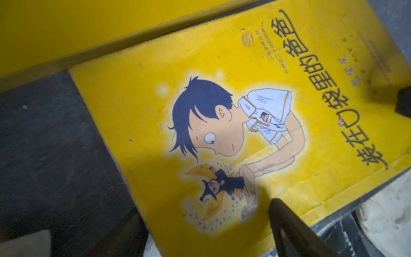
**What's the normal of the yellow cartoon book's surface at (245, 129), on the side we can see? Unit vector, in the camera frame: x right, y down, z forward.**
[0.12, -0.18, -0.98]

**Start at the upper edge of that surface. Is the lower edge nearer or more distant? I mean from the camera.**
Nearer.

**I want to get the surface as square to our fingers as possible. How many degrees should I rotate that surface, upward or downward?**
Turn it downward by 38 deg.

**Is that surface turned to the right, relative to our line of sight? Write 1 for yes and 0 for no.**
1

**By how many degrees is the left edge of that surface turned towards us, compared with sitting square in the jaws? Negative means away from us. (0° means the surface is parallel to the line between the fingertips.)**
7

